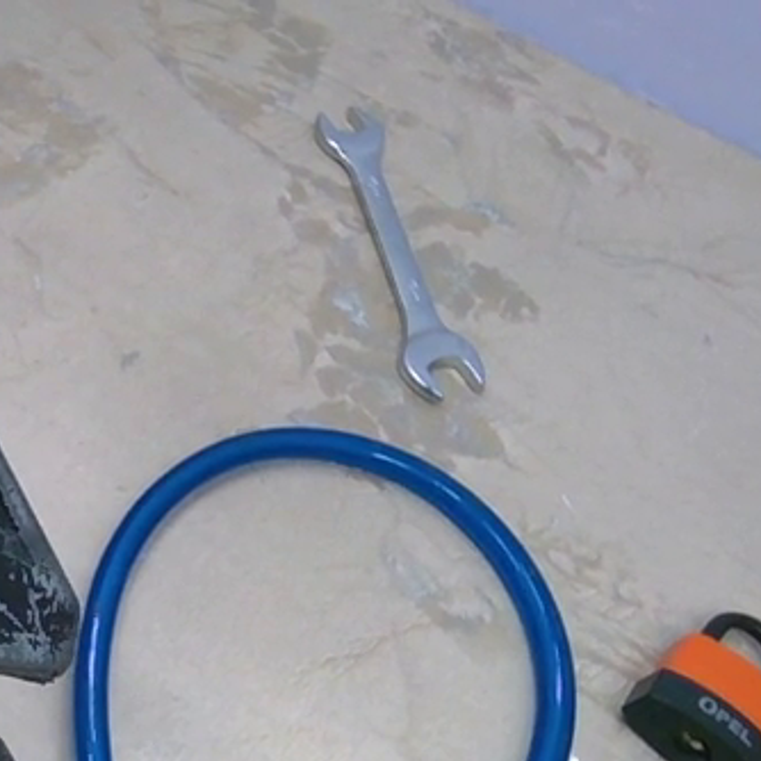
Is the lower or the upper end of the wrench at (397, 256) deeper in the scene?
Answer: the upper end
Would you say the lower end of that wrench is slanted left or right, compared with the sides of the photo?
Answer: right
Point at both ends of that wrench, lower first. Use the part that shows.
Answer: (451, 403) and (341, 103)
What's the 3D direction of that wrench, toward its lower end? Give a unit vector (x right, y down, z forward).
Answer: [0.27, 0.81, -0.52]
